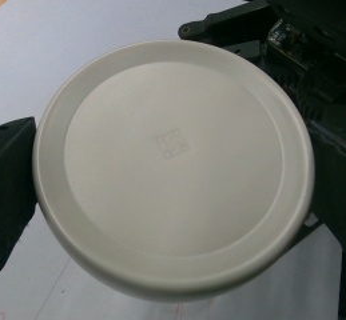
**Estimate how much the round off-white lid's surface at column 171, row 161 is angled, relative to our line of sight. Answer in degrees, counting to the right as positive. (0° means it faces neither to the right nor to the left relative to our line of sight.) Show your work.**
Normal (right, down, forward): [0.05, -0.36, -0.93]
Result: 3

